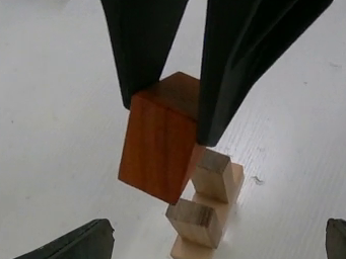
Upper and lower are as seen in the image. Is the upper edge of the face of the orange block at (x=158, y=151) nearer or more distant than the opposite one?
Nearer
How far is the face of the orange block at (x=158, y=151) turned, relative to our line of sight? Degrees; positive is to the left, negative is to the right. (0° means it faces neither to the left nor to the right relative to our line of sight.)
30
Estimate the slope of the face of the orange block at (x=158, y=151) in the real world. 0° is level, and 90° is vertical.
51 degrees
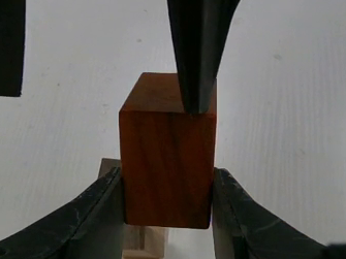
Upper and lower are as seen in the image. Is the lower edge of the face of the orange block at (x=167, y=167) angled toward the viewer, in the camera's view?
No
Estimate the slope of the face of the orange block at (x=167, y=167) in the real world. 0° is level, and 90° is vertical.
45 degrees
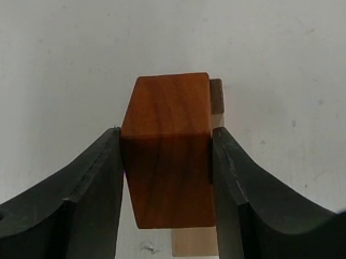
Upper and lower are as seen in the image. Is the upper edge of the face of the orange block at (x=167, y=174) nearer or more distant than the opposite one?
Nearer
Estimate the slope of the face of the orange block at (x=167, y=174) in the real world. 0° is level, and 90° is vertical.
40 degrees
